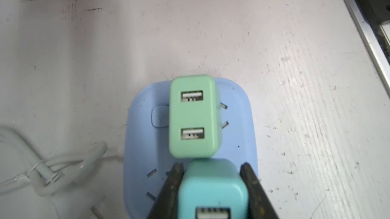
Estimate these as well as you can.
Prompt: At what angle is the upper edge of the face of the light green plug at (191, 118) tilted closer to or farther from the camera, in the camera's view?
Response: 0°

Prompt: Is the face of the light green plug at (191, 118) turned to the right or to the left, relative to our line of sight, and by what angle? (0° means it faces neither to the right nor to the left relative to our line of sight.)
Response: 10° to the left

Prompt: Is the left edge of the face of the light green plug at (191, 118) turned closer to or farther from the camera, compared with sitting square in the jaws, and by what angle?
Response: 5° farther from the camera

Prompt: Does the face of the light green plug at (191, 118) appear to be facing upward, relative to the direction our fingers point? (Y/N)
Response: Y

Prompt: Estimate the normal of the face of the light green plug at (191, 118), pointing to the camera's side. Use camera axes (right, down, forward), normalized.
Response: (-0.16, -0.05, -0.99)

